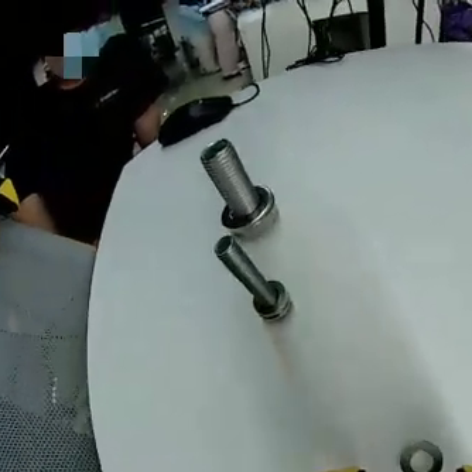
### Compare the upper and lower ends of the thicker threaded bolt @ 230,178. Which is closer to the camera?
Upper

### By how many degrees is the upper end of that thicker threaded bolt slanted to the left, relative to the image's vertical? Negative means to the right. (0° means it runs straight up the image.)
29

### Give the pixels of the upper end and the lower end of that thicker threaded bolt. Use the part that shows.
212,143 and 250,214

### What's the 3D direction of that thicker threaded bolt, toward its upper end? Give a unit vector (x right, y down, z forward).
x=-0.46, y=-0.62, z=-0.64

